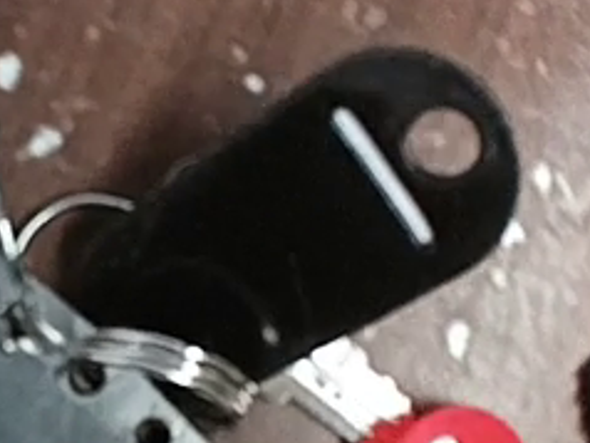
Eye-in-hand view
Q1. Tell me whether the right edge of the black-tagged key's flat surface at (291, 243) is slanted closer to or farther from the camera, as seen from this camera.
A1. closer to the camera

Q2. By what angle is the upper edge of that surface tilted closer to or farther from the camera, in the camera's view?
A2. closer to the camera by 17°

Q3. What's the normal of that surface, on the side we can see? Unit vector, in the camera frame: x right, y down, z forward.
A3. x=-0.23, y=0.25, z=-0.94

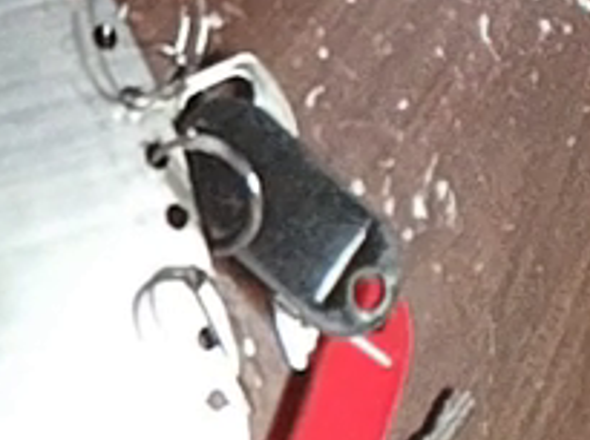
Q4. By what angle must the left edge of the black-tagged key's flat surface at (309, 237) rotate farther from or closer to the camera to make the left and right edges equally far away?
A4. turn it farther from the camera by 26°

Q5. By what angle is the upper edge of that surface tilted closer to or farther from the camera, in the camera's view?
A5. closer to the camera by 2°

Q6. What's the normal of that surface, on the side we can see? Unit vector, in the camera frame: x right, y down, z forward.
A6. x=0.42, y=0.02, z=-0.91

